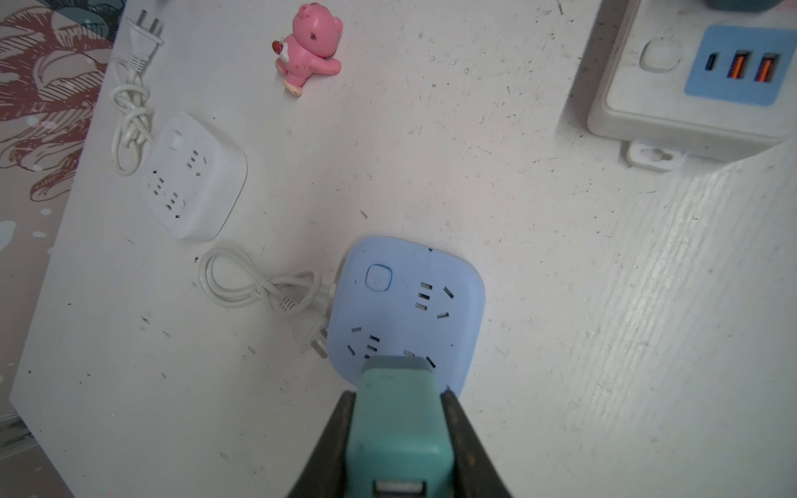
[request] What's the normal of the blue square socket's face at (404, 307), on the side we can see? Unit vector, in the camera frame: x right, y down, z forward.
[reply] (-0.32, -0.03, -0.95)
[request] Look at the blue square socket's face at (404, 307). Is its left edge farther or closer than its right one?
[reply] farther
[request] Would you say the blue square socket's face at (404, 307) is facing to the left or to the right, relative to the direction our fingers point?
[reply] to the left
